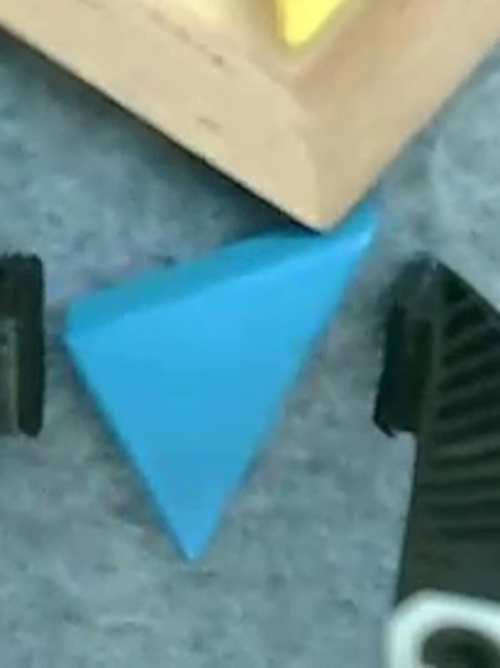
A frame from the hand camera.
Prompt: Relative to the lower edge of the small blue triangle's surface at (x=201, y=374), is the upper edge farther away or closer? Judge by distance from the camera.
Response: closer

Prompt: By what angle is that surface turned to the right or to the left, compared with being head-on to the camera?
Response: 5° to the right

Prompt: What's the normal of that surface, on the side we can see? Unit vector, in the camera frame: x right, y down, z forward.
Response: [0.11, 0.55, -0.83]

